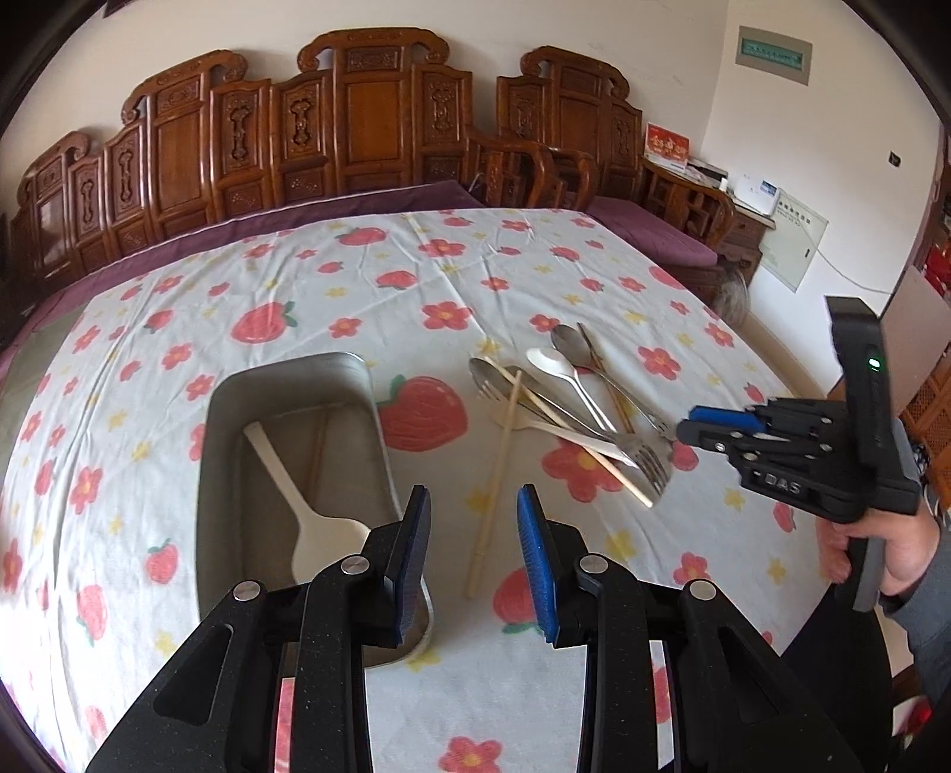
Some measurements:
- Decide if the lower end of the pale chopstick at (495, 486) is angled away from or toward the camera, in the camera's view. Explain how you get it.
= Ends: lower (469, 599); upper (519, 372)
Axis, upper to lower (right, down, forward): x=-0.22, y=0.69, z=-0.69
Result: Toward the camera
